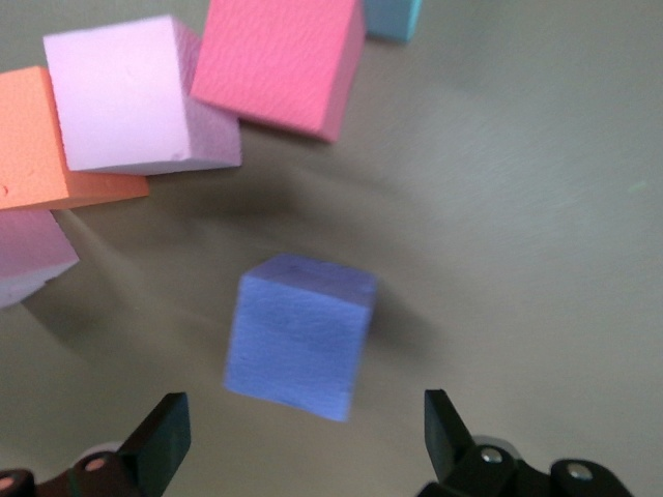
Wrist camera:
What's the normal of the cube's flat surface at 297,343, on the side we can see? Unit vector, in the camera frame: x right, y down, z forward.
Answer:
x=-0.18, y=0.14, z=-0.97
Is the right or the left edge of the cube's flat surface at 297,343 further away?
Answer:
Left.
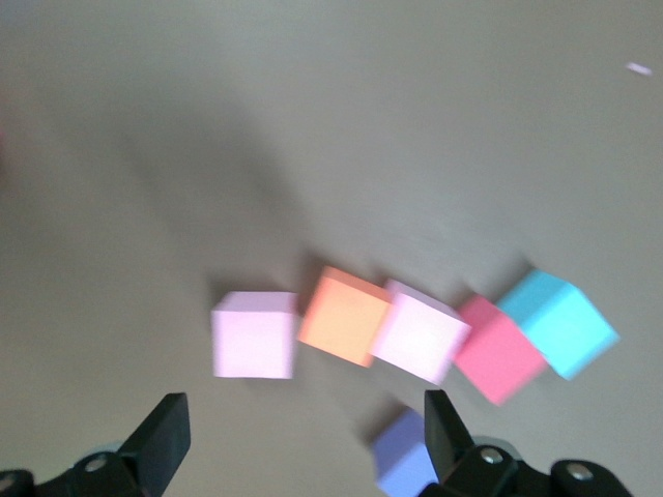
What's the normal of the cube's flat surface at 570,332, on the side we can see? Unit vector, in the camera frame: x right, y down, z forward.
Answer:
x=-0.01, y=0.15, z=-0.99
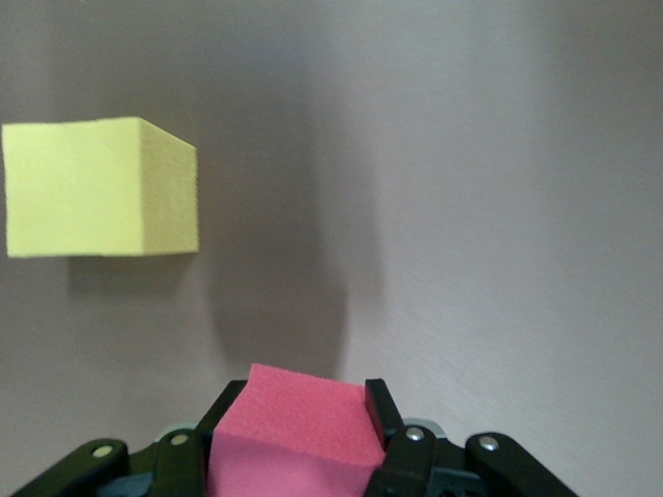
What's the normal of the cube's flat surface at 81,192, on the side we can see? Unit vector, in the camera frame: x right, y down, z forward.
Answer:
x=-0.08, y=0.00, z=-1.00
